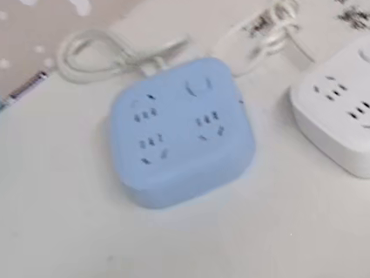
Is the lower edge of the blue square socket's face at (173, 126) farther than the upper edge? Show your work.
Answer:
Normal (right, down, forward): [-0.30, -0.57, -0.77]
Result: Nope
